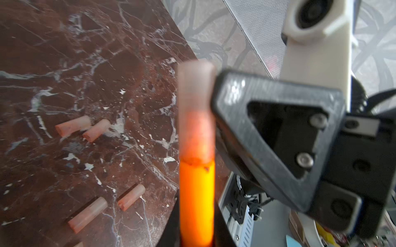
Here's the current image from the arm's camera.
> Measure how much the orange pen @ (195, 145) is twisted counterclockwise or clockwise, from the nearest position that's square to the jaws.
0 degrees
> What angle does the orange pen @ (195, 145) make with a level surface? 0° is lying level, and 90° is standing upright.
32 degrees
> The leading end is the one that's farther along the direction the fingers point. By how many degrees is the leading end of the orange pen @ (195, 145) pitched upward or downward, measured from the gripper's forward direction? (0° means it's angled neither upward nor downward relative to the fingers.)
73 degrees up
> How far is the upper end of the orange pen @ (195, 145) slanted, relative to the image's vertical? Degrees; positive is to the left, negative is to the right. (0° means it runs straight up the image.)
0
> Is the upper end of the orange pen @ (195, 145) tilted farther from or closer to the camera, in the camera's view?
closer
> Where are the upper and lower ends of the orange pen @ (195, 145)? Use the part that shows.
(195, 60) and (196, 246)
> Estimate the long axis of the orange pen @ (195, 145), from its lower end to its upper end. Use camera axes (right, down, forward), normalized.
[0.00, -0.99, -0.17]
